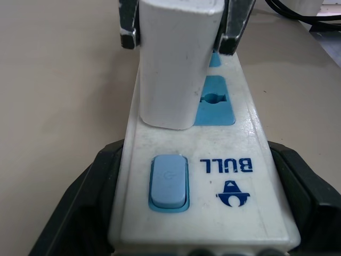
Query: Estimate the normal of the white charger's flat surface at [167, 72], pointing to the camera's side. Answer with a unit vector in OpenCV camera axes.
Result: [-0.11, 0.68, -0.72]
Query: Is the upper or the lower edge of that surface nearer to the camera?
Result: Upper.
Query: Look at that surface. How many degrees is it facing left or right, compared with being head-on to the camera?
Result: 8° left.
